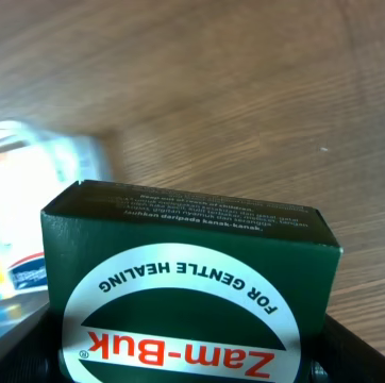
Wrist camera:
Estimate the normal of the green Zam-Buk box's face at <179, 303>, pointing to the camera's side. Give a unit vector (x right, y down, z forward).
(-0.05, 0.28, -0.96)
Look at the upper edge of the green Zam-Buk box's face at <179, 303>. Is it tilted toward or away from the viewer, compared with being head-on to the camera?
toward
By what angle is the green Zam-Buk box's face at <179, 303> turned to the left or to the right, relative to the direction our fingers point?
left by 3°
